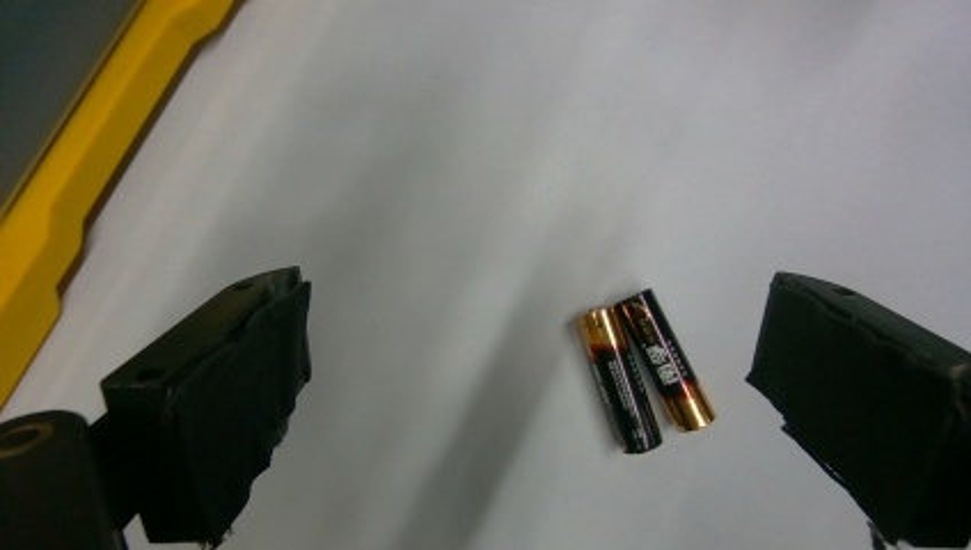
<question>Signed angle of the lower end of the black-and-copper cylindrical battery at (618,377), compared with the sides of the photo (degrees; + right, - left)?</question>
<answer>19</answer>
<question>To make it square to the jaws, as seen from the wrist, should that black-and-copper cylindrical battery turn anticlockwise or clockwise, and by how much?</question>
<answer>turn it clockwise by 20°</answer>
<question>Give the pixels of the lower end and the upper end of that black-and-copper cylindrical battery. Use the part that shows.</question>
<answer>(644,451) and (594,308)</answer>
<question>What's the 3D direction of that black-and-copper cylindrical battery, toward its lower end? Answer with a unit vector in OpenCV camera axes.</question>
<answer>(0.31, 0.94, -0.11)</answer>
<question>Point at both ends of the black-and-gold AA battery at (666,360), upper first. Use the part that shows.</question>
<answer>(633,296) and (700,428)</answer>
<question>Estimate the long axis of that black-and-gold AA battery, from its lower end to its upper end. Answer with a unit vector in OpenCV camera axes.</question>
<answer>(-0.43, -0.90, 0.12)</answer>
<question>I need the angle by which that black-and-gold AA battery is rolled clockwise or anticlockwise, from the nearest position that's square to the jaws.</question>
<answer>anticlockwise by 28°</answer>
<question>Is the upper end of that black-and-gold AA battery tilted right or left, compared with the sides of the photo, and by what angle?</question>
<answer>left by 27°</answer>
